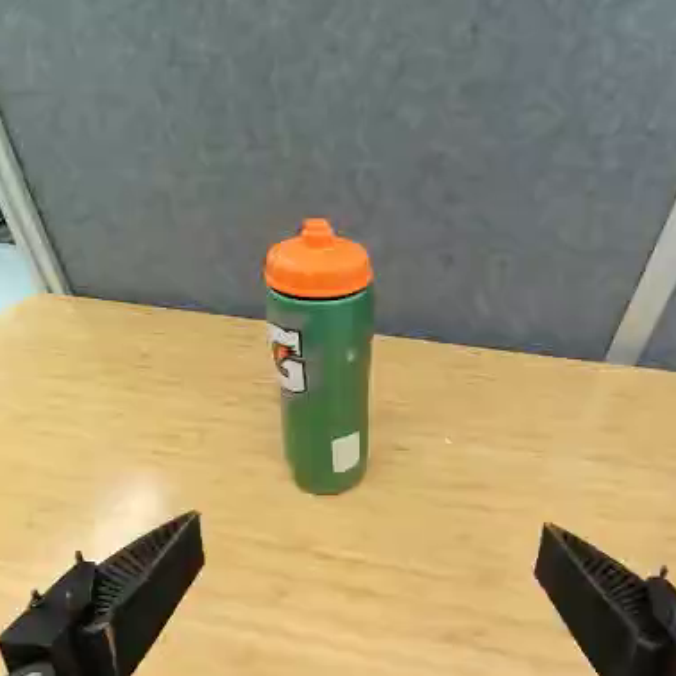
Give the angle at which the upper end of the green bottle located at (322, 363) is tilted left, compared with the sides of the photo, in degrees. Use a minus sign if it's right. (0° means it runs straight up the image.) 3
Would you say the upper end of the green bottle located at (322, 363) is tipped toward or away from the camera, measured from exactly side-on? toward the camera
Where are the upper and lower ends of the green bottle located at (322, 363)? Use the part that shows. (315, 219) and (329, 493)
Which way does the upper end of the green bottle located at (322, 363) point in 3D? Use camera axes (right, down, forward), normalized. [-0.02, -0.90, -0.44]
